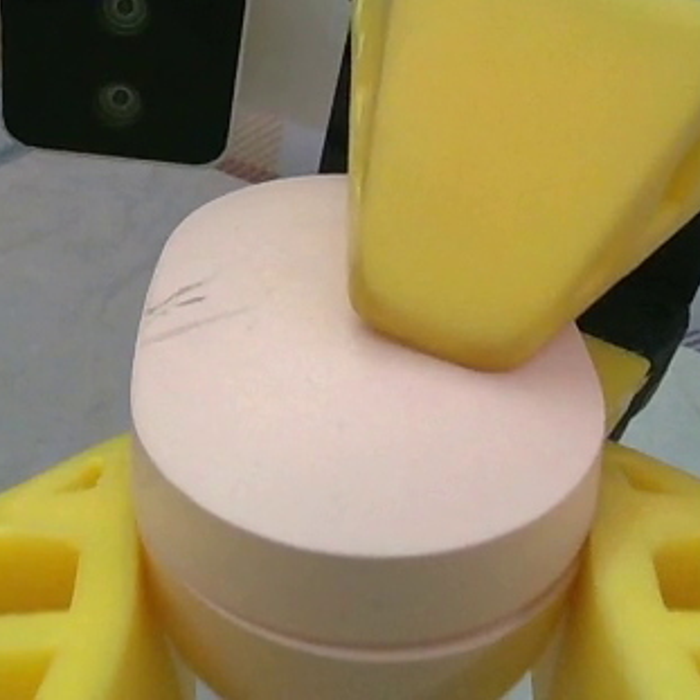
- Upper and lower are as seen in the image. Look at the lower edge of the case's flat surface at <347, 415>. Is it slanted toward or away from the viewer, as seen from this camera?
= Toward.
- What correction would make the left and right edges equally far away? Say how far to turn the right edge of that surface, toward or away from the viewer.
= Turn it toward the viewer by 4 deg.
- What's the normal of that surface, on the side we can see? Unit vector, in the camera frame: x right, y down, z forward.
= (0.05, -0.76, -0.64)
